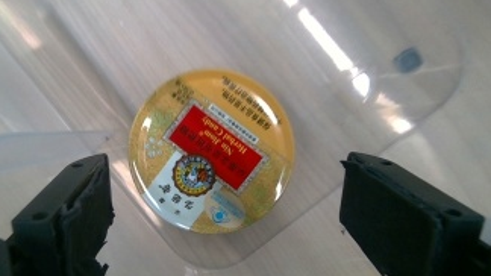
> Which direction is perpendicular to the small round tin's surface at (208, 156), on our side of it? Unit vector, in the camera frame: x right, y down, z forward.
(0.07, 0.05, -1.00)
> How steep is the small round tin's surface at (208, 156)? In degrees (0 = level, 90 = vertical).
2°
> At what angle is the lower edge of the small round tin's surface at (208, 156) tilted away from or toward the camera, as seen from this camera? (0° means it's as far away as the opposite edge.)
6° away from the camera
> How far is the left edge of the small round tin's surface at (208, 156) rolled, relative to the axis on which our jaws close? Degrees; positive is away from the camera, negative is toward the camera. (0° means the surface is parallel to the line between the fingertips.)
5
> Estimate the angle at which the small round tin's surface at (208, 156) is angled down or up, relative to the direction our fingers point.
13° up
